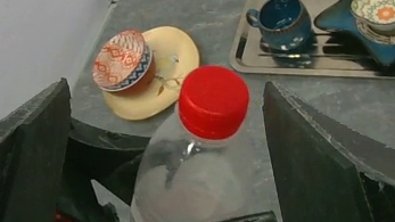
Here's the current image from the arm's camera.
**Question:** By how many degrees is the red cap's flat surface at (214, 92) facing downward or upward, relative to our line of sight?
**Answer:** upward by 43 degrees

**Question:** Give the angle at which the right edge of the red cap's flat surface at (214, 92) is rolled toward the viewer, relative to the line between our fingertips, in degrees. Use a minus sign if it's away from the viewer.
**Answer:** 2

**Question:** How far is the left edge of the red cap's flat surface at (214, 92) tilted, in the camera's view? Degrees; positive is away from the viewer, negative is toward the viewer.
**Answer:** -2

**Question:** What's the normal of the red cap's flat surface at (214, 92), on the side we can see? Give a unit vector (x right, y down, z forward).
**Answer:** x=0.00, y=-0.65, z=-0.76

